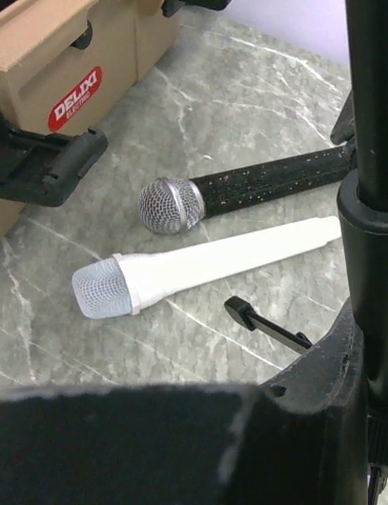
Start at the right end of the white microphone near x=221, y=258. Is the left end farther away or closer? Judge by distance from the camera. closer
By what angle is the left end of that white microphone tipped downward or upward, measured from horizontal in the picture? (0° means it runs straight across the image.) downward by 16 deg
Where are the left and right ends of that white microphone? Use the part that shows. x=76, y=299 and x=339, y=224
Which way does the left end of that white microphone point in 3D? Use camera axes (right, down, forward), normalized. (-0.90, 0.26, -0.36)
